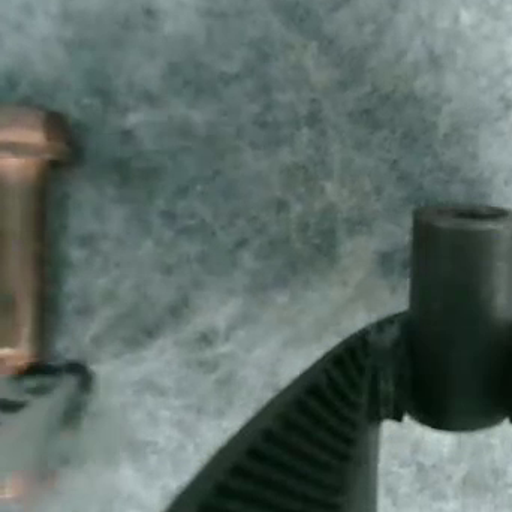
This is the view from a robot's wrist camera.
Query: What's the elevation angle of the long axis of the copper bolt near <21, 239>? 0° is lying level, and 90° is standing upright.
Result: 4 degrees
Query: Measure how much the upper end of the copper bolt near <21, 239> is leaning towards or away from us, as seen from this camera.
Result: 5 degrees towards us
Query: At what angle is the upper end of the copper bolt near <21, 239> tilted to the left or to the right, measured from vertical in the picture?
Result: 2 degrees to the right
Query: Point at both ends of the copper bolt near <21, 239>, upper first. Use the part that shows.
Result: <27, 107> and <17, 373>
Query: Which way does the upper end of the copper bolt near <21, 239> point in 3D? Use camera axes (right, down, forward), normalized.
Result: x=0.03, y=-0.99, z=-0.10
